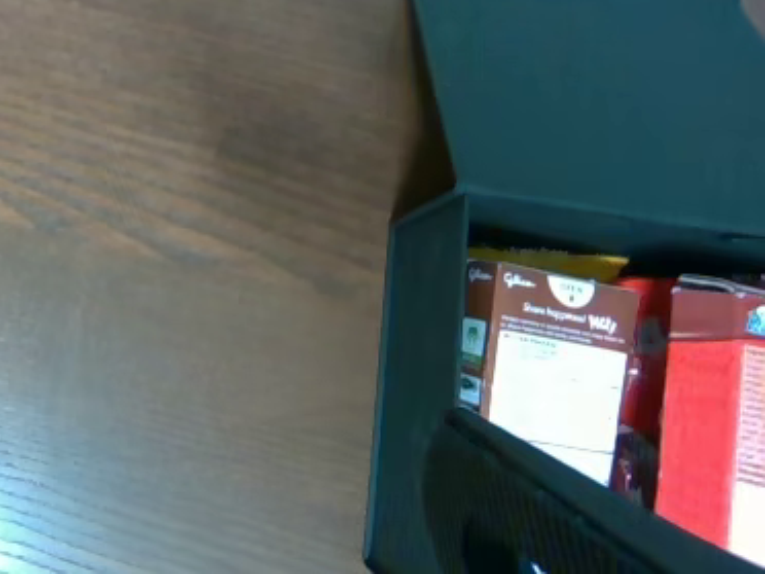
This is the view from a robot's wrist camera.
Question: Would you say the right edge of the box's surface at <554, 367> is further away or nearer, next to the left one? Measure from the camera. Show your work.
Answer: Normal (right, down, forward): x=0.55, y=0.01, z=-0.84
Result: Further away

